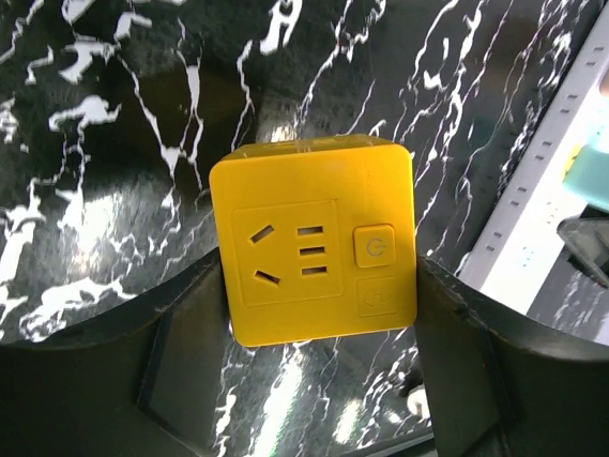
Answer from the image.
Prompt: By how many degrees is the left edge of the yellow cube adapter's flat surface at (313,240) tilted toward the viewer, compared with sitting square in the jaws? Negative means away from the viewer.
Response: 4

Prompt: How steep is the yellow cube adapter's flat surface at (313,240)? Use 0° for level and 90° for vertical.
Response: 34 degrees

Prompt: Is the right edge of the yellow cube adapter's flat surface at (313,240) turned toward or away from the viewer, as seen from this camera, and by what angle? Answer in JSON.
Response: {"direction": "away", "degrees": 2}

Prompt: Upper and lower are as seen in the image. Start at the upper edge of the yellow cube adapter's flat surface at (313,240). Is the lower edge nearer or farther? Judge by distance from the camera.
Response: farther

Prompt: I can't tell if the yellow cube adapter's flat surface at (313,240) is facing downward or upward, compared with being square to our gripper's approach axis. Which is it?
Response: up

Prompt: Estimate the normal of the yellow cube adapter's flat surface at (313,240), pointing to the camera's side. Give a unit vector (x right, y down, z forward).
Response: [0.02, 0.27, -0.96]

